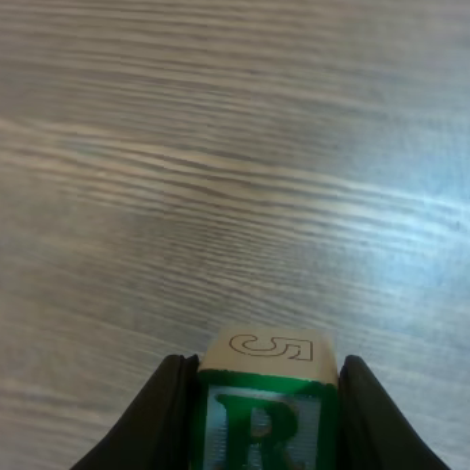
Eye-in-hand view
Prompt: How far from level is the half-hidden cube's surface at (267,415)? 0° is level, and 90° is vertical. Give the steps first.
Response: Normal (right, down, forward): [-0.14, 0.07, -0.99]
Up: [-0.19, 0.03, -0.98]
Result: 4°

